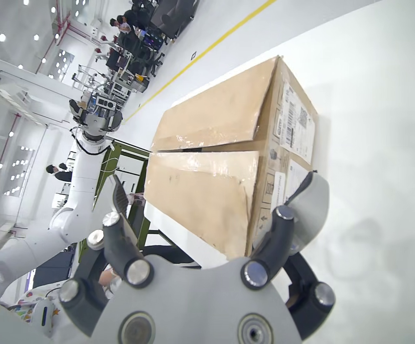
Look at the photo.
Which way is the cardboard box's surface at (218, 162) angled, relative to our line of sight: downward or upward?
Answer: Upward
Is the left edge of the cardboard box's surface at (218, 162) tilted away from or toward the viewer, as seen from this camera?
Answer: Away from the viewer
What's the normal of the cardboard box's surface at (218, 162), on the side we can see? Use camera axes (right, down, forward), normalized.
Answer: x=-0.71, y=-0.15, z=-0.68
